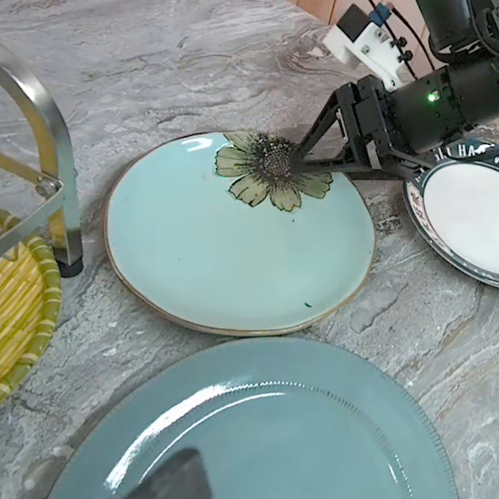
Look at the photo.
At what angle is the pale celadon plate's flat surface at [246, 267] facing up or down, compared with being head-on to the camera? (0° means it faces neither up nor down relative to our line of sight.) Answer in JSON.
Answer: {"direction": "up", "degrees": 39}
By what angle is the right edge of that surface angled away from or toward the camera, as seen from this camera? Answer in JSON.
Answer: {"direction": "away", "degrees": 7}
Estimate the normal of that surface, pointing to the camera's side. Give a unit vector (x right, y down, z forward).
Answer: (0.11, -0.64, -0.76)
